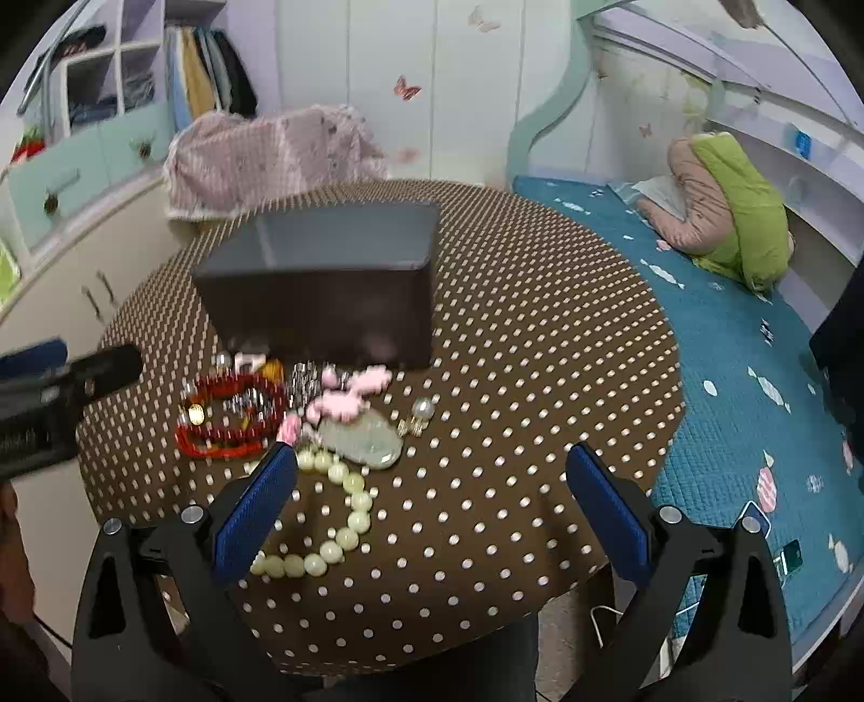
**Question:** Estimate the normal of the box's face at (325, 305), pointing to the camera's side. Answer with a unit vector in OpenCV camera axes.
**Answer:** [-0.07, 0.68, -0.73]

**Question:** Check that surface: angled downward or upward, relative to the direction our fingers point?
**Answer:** Down.

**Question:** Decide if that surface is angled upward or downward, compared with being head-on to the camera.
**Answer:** Down.

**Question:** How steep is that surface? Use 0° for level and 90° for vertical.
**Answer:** 89 degrees.

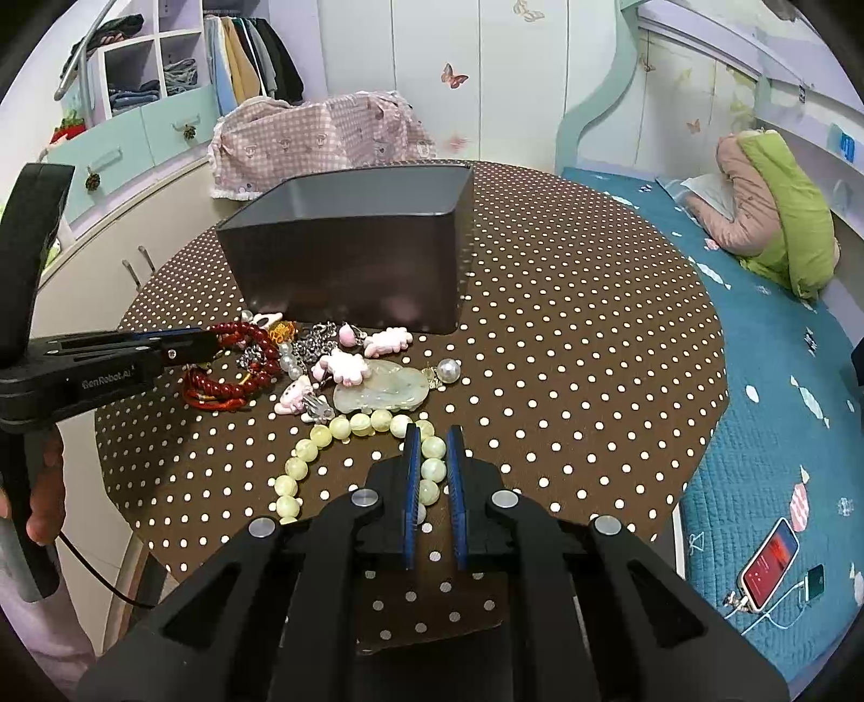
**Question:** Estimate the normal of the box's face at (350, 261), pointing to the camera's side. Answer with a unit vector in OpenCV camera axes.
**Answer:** [-0.21, 0.69, -0.69]

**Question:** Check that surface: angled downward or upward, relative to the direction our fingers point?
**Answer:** Down.

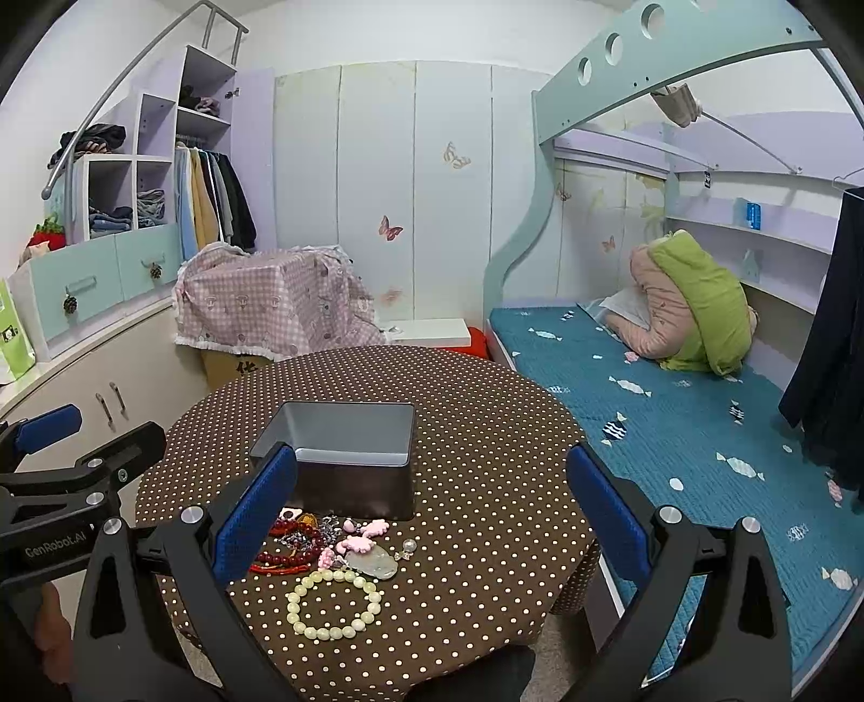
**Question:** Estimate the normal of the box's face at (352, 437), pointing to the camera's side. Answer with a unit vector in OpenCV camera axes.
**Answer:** [-0.02, -0.92, -0.38]

